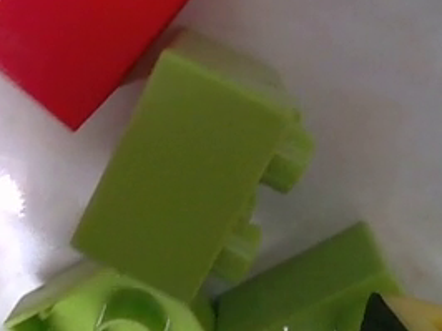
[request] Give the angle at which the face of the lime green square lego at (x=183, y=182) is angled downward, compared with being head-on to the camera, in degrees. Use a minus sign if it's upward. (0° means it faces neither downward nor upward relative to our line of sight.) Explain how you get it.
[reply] Normal (right, down, forward): x=-0.03, y=0.30, z=-0.95
Result: 19
